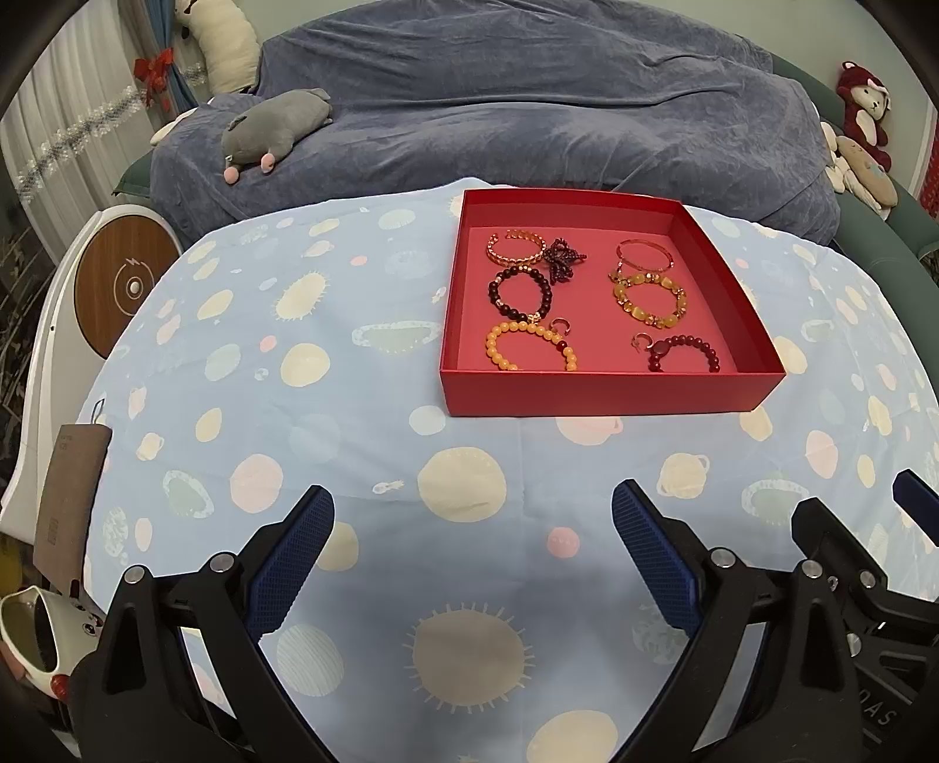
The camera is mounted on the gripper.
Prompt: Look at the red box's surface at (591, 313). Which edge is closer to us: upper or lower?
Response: lower

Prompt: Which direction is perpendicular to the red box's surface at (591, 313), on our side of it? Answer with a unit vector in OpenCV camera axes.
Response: x=-0.08, y=-0.57, z=-0.82

